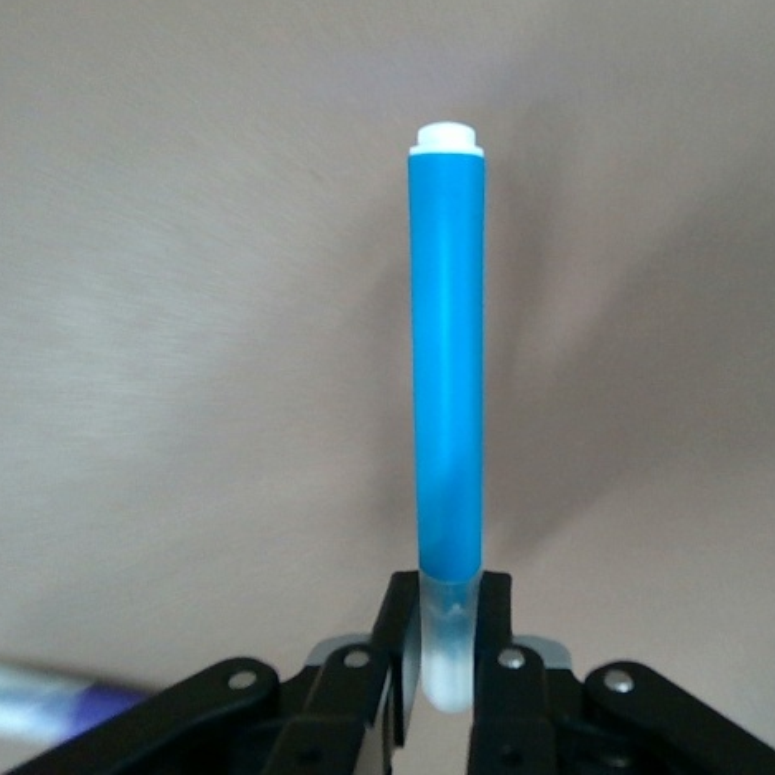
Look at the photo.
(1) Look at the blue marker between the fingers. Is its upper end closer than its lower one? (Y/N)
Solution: Y
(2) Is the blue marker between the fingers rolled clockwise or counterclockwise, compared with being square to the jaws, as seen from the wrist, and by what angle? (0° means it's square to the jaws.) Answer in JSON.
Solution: {"direction": "clockwise", "degrees": 2}
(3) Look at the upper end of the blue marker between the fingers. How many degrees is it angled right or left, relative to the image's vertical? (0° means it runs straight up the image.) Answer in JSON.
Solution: {"direction": "none", "degrees": 0}
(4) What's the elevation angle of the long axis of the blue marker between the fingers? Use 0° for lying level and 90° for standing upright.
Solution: 6°
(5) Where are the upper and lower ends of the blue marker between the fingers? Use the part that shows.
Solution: (447,122) and (449,711)
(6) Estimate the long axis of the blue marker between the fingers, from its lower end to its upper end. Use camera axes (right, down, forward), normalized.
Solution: (-0.03, -0.95, -0.31)
